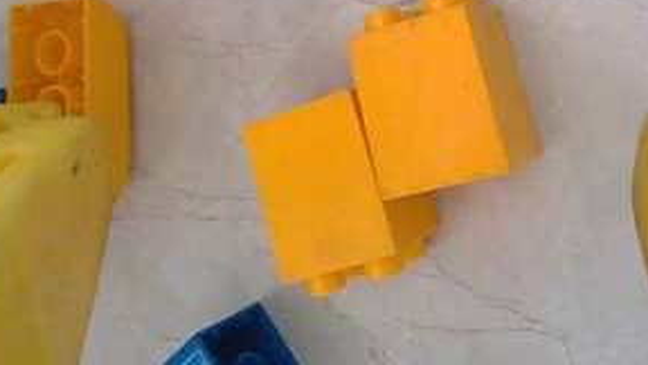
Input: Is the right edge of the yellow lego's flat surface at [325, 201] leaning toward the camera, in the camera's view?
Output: Yes
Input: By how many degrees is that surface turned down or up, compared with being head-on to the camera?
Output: Down by 10 degrees
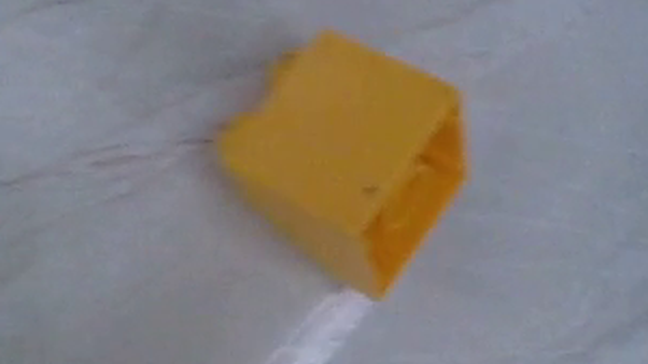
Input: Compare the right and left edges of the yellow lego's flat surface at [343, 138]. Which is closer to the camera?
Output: Right
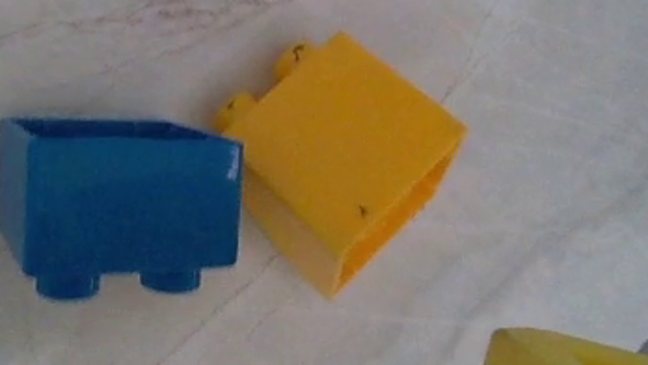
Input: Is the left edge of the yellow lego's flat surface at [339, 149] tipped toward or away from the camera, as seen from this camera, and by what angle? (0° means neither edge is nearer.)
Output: Toward by 4 degrees
